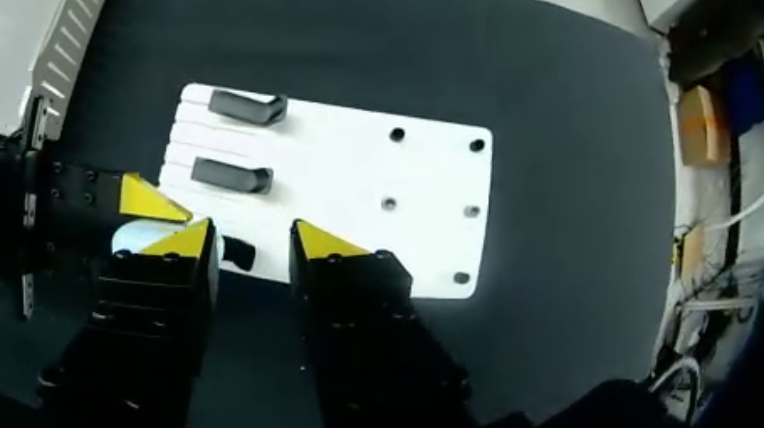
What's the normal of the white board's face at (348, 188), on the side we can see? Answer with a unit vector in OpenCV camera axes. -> (0.21, -0.02, -0.98)
